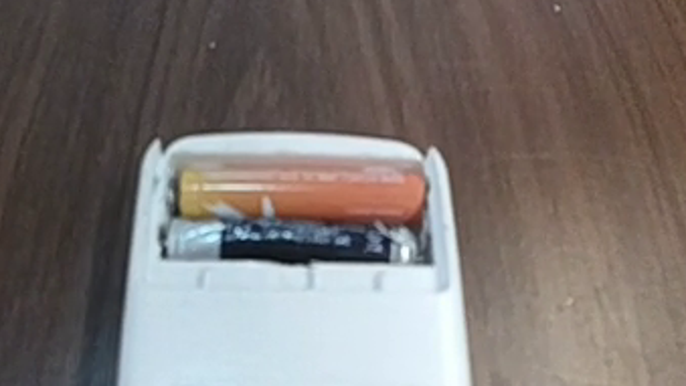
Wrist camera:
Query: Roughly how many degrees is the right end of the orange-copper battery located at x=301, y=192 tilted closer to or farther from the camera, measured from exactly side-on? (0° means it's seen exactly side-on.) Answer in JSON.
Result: {"direction": "farther", "degrees": 2}
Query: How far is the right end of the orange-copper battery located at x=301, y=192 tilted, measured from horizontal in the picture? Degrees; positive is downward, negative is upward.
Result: 1
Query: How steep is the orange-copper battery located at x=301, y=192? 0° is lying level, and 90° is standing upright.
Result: 2°.
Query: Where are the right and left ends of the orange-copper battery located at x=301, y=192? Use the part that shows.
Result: x=425, y=197 and x=177, y=191
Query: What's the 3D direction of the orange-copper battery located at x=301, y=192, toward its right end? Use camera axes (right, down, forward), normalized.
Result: (1.00, 0.03, 0.10)
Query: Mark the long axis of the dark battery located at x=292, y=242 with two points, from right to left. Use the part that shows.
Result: x=418, y=247 and x=166, y=239
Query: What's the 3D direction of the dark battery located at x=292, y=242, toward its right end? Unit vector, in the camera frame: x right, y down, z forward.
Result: (0.99, 0.05, 0.12)
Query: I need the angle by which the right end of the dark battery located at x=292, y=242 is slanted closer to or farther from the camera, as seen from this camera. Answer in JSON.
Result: {"direction": "farther", "degrees": 3}
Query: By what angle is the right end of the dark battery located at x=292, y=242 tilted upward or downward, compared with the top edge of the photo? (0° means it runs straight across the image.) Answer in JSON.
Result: {"direction": "down", "degrees": 2}
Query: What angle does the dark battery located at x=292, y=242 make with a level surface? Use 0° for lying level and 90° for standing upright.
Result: 0°.
